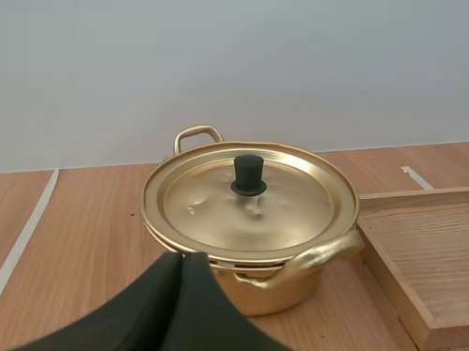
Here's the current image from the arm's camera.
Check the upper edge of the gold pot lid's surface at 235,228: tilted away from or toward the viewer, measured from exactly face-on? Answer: Away from the viewer.
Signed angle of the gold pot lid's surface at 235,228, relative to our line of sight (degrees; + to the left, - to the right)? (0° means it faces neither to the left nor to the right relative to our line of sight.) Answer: -1
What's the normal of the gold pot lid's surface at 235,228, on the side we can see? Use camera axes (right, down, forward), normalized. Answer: (0.00, -0.86, -0.51)
